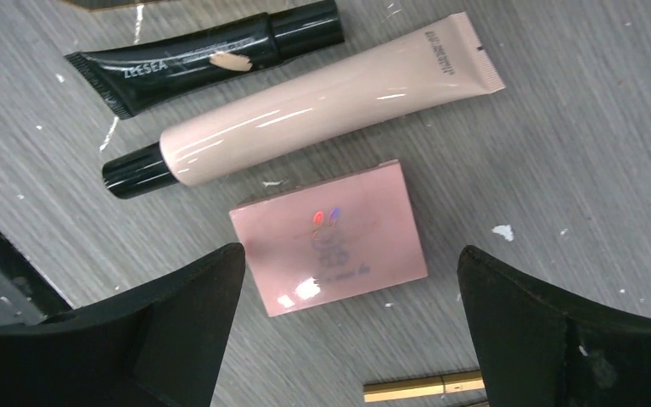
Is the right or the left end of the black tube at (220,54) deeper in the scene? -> The left end
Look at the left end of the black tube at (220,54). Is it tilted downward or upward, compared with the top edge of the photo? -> Downward
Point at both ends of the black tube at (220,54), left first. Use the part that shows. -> (86,95) and (339,18)
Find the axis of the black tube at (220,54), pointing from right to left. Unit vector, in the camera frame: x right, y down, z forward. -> x=-0.96, y=0.26, z=0.12
